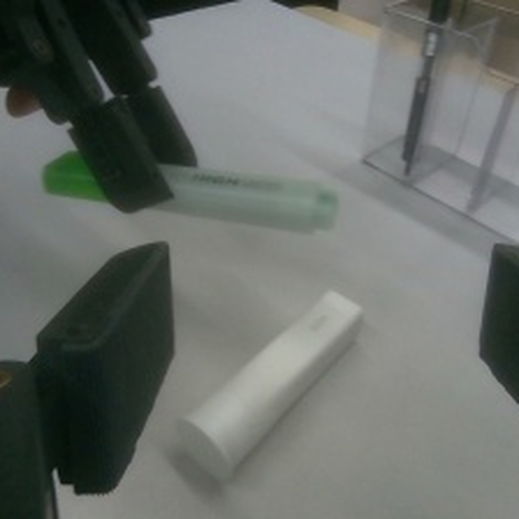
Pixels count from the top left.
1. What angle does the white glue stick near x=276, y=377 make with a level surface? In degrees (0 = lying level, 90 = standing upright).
4°
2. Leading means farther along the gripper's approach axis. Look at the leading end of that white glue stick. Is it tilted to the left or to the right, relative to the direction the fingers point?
To the right
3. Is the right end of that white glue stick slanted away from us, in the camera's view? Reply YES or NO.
YES
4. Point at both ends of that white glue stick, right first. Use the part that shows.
x=354, y=303 and x=192, y=458
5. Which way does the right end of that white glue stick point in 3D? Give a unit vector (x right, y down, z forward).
(0.65, -0.46, 0.61)
